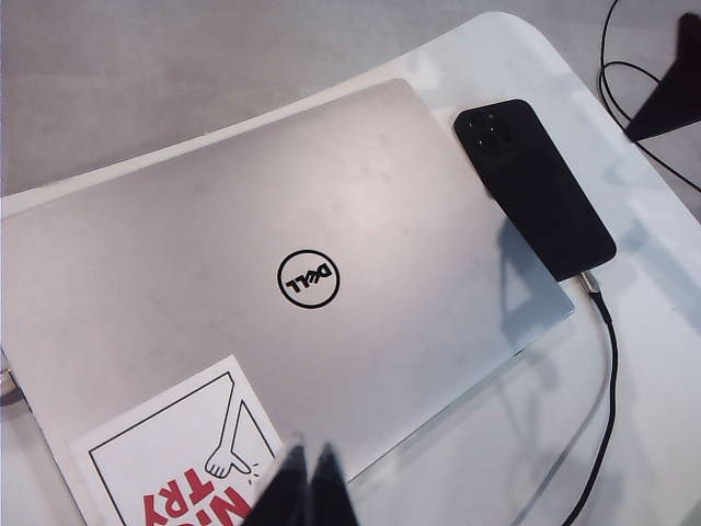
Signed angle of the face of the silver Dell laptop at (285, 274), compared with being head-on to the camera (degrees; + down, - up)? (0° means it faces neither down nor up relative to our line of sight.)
-21
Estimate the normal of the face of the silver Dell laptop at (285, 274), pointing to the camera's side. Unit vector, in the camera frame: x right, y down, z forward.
[0.25, -0.38, -0.89]
